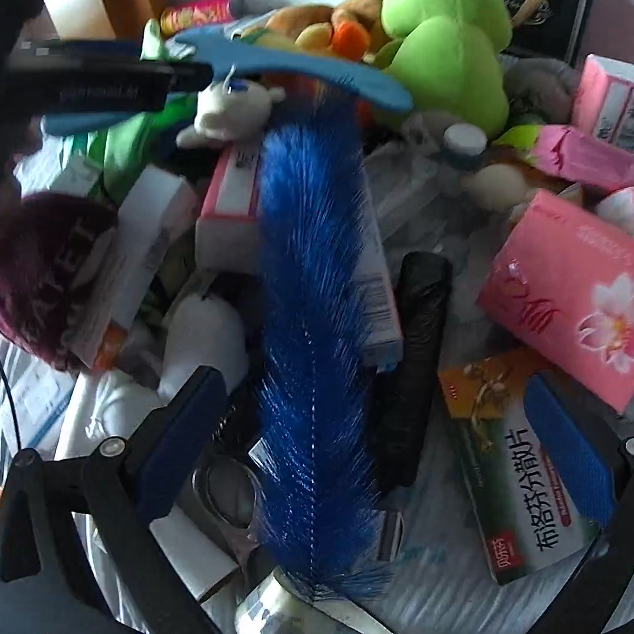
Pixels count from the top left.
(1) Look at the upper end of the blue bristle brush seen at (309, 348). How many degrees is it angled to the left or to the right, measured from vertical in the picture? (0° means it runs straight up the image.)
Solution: left by 2°
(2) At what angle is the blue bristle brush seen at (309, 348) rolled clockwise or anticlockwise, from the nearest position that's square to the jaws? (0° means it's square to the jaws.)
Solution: anticlockwise by 4°
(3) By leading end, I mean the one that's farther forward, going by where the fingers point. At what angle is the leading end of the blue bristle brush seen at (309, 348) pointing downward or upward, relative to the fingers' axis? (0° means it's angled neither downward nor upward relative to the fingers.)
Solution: up by 55°
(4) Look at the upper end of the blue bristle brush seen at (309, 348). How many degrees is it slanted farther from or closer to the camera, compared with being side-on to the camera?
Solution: farther by 12°
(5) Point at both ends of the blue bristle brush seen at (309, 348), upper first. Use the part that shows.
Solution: (313, 91) and (328, 600)
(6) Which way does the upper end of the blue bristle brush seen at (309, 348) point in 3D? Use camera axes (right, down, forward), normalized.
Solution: [-0.02, -0.98, 0.21]
